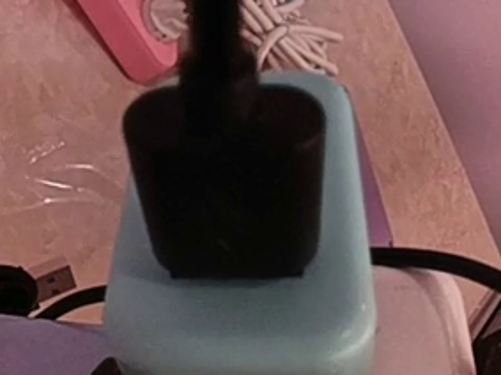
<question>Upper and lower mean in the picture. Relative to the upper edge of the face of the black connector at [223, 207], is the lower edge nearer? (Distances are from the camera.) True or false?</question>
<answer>False.</answer>
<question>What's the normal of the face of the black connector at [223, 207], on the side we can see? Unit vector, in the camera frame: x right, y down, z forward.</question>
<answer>(-0.07, 0.67, -0.74)</answer>
